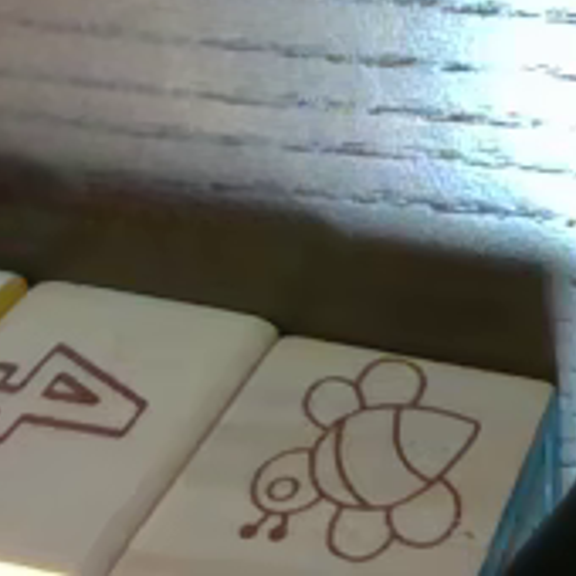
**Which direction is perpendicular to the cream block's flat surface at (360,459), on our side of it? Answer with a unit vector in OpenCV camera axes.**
x=-0.13, y=-0.74, z=-0.66

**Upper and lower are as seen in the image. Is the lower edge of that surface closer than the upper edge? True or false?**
True

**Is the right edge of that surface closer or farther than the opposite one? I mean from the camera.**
Closer

